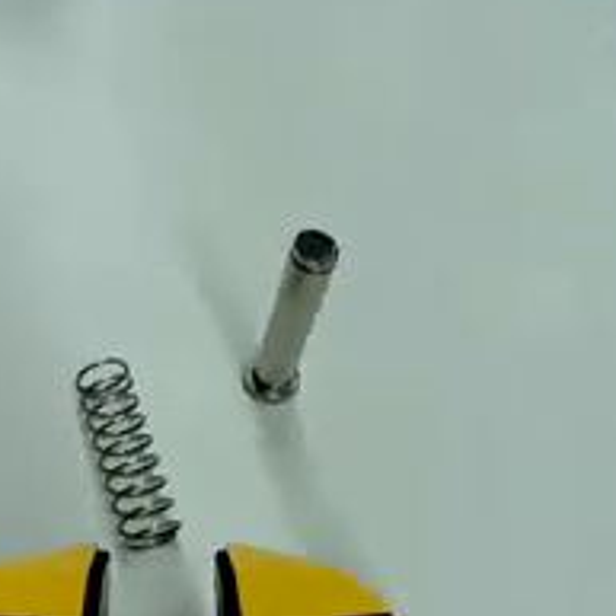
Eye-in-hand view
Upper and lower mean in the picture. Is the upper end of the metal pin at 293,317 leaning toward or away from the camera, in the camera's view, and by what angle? 52° toward the camera
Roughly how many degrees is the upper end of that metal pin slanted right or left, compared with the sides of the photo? 19° right
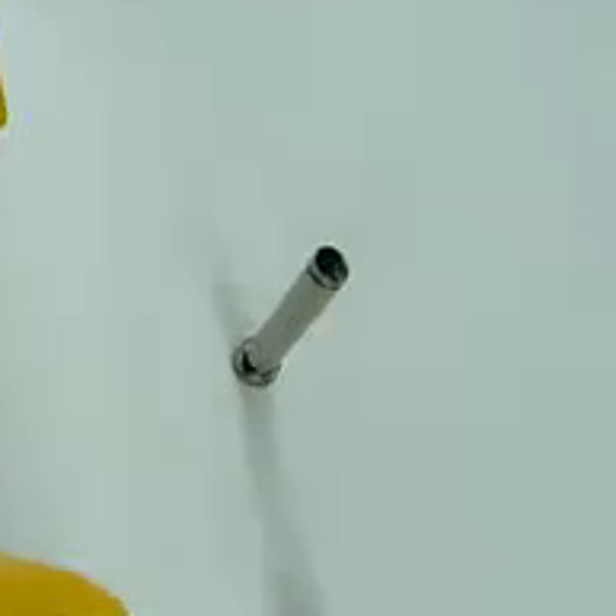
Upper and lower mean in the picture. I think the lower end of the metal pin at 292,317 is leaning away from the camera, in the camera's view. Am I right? yes
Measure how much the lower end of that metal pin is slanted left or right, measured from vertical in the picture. 38° left
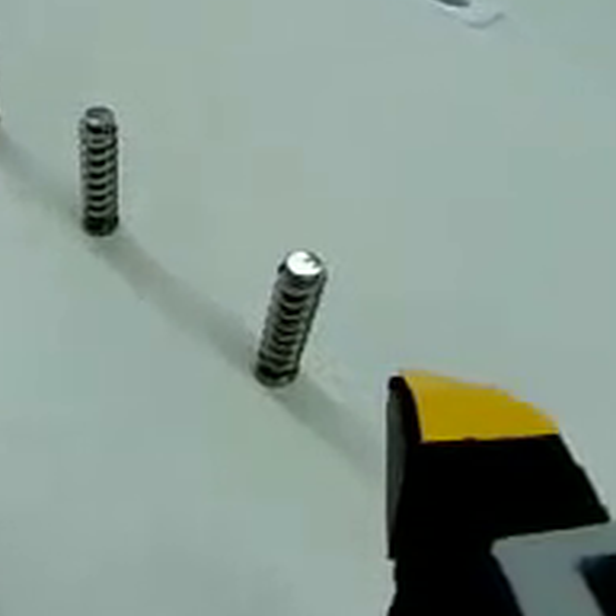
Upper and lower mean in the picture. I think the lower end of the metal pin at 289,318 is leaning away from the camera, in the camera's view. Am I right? yes
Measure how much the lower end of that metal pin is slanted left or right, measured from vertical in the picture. 16° left
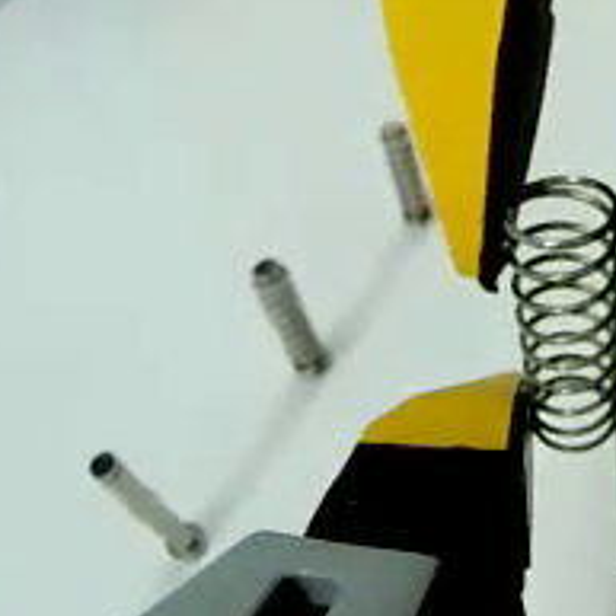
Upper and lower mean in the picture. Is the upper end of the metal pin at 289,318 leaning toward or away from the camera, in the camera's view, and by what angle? 44° toward the camera
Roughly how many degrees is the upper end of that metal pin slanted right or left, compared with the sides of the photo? 27° left
